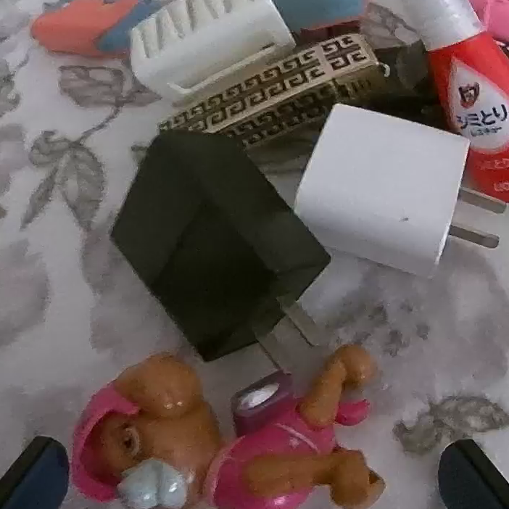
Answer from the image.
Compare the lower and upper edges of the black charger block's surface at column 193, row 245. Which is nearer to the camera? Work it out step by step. Normal (right, down, forward): (-0.58, 0.14, -0.80)
Result: upper
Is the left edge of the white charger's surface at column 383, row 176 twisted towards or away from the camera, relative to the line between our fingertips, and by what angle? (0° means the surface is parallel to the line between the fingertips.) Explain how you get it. Normal (right, down, forward): (-0.20, -0.35, -0.91)
Line between the fingertips: (1.00, 0.00, 0.01)
Result: 12 degrees away
